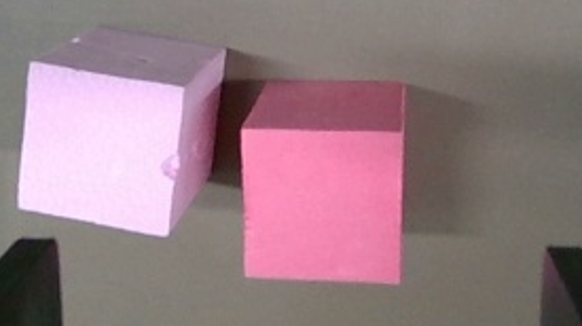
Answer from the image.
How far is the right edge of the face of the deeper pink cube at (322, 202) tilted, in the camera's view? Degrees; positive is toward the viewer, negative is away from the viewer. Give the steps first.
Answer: Normal (right, down, forward): [-0.16, 0.38, -0.91]
Result: 8
